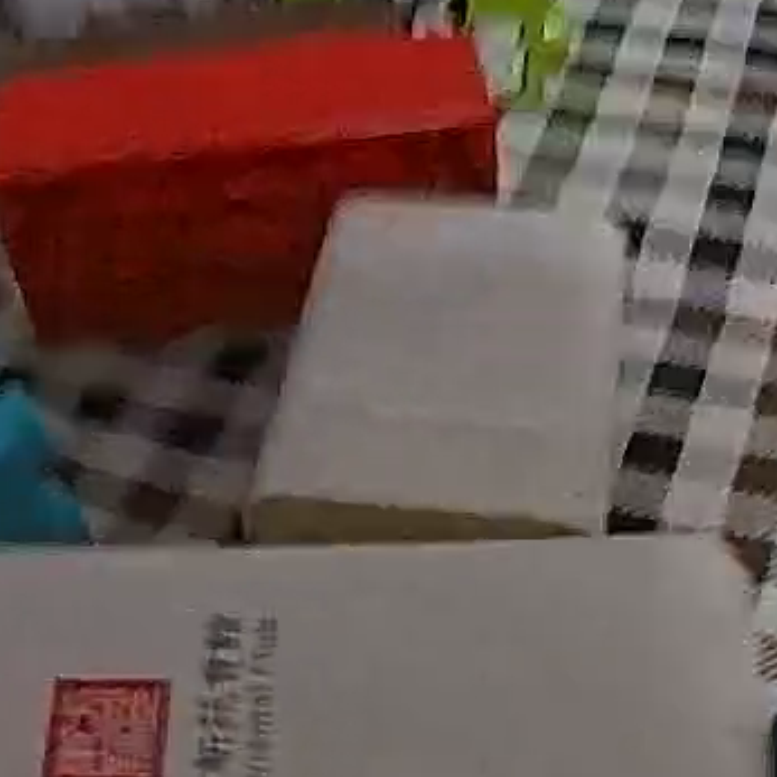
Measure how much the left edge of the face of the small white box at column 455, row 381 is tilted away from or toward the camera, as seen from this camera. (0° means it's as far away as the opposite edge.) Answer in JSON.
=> {"direction": "away", "degrees": 3}
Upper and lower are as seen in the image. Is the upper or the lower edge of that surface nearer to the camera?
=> The lower edge.
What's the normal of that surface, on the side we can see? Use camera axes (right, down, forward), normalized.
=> x=-0.07, y=-0.64, z=-0.76
